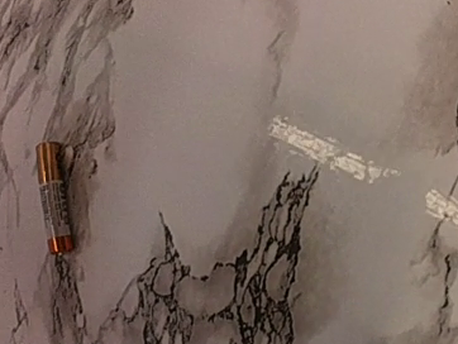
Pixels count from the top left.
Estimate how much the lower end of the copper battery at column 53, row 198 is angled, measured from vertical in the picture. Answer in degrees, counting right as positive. 8
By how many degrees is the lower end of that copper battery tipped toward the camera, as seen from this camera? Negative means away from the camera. 12
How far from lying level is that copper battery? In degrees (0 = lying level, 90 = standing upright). 1 degree.
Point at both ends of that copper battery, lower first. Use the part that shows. column 62, row 254 and column 47, row 141
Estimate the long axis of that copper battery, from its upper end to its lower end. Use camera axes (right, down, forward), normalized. [0.19, 0.97, -0.18]
